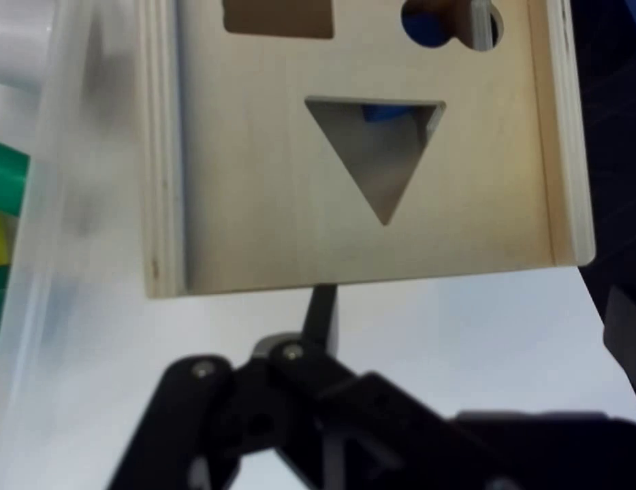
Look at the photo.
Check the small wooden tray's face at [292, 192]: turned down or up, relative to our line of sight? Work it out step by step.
Normal (right, down, forward): (0.17, -0.12, -0.98)
Result: Up
